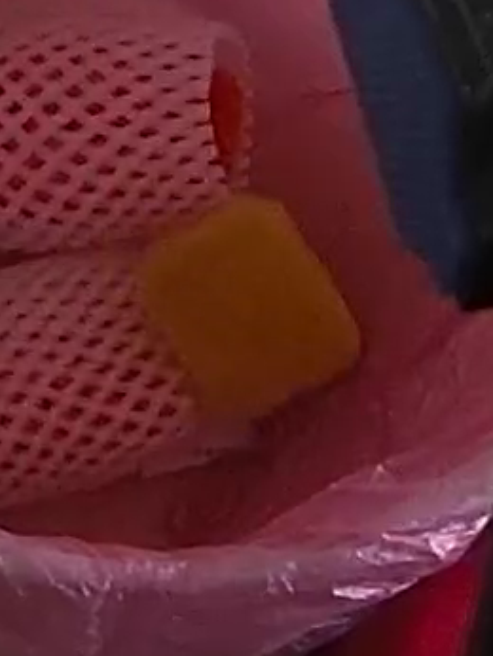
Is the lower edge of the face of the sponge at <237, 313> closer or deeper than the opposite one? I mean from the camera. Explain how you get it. Normal (right, down, forward): [0.00, 0.39, -0.92]
Result: Deeper
